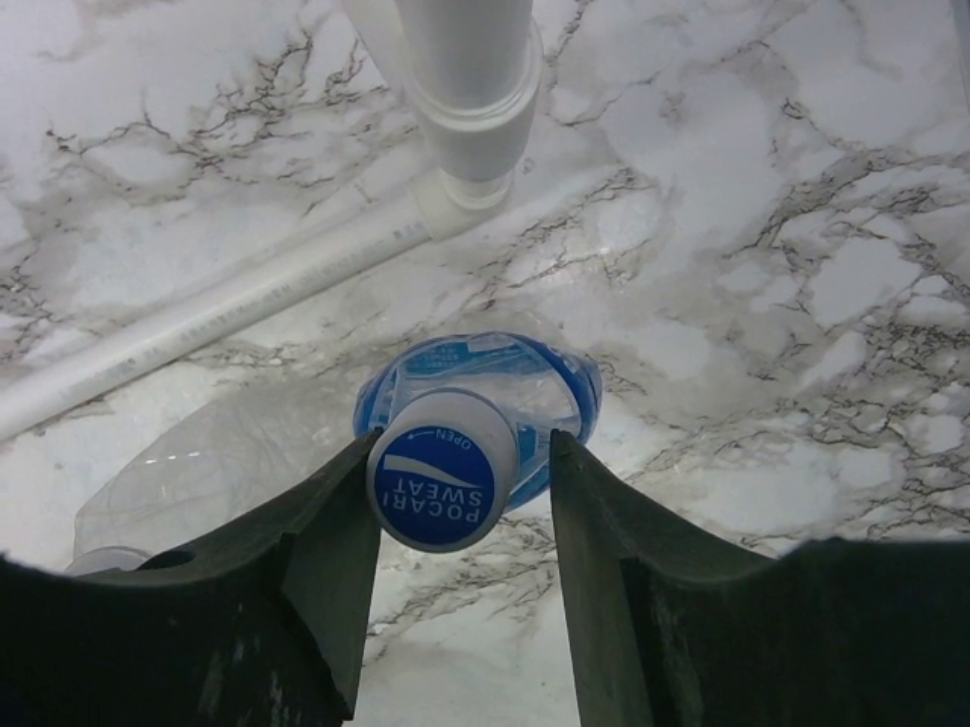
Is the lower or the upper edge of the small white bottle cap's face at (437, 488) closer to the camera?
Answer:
The upper edge.
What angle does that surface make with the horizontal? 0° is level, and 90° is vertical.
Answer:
3°.
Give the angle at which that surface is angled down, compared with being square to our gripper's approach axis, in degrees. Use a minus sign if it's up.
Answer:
-44
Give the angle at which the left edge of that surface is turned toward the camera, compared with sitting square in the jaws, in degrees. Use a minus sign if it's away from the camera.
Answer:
2
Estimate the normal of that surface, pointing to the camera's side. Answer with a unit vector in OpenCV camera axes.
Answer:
x=0.02, y=0.09, z=-1.00
